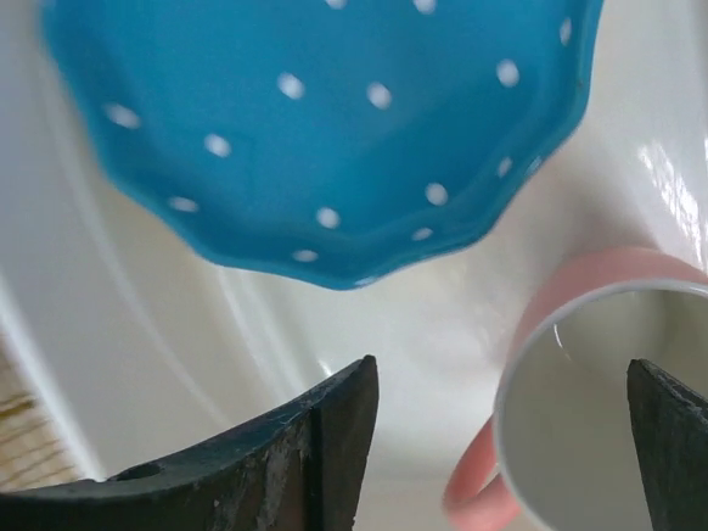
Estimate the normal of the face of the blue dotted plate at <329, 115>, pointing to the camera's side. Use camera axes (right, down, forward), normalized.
[-0.39, 0.13, -0.91]
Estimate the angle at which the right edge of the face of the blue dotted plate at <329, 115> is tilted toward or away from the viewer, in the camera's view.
25 degrees toward the viewer
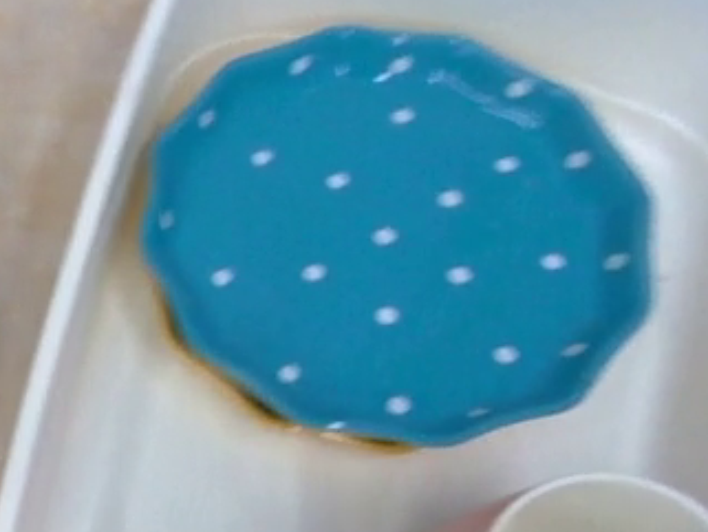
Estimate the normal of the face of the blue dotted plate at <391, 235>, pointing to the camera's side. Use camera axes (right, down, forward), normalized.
[0.31, -0.47, -0.83]
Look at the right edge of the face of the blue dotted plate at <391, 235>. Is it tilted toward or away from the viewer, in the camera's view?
away from the viewer
